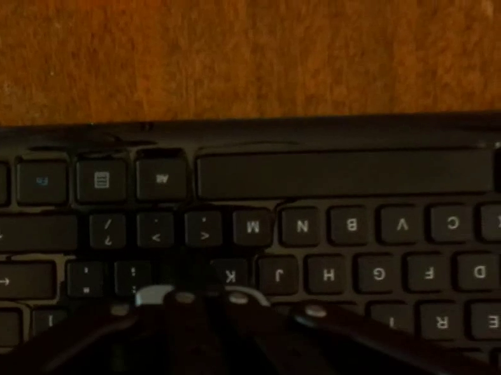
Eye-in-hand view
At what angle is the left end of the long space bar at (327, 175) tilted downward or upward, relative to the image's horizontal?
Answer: down by 1°
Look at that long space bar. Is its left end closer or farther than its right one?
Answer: closer
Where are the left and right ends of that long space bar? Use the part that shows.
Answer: (197, 178) and (494, 172)
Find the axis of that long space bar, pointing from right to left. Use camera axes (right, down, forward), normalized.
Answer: [-0.96, 0.00, -0.27]
